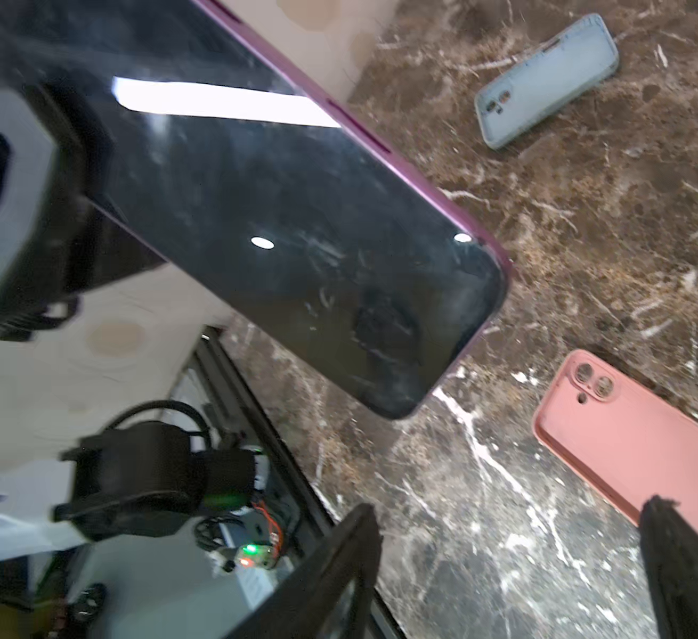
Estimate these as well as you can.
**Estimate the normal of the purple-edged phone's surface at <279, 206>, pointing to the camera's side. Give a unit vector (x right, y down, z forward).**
[-0.54, 0.39, -0.75]

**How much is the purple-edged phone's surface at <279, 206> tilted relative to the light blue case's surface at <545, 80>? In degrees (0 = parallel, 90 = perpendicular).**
41 deg

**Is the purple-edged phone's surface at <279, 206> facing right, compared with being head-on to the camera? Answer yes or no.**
No

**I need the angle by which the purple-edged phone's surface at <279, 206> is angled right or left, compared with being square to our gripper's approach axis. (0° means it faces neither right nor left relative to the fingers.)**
11 deg left

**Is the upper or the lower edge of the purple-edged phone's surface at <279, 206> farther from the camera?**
The lower edge

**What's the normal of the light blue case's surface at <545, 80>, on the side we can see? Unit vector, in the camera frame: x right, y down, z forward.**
[-0.77, -0.26, -0.58]

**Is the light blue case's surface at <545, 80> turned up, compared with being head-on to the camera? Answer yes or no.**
Yes

